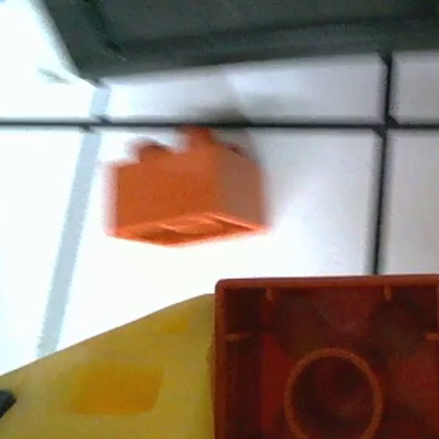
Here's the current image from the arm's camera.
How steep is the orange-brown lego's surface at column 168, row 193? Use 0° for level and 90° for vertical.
1°.

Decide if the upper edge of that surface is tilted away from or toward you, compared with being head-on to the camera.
Away from me.

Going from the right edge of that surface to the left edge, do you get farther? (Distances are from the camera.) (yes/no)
Yes.

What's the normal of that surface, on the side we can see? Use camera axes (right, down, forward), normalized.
(-0.47, -0.17, -0.87)

